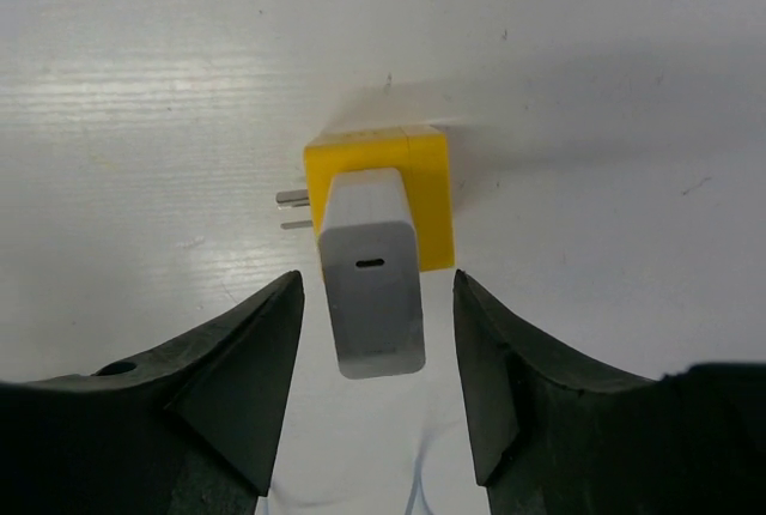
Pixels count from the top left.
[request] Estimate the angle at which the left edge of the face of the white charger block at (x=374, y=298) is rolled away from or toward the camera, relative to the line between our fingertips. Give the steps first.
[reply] Normal (right, down, forward): x=0.04, y=0.35, z=-0.93
Line between the fingertips: x=1.00, y=0.00, z=-0.03
Result: toward by 4 degrees
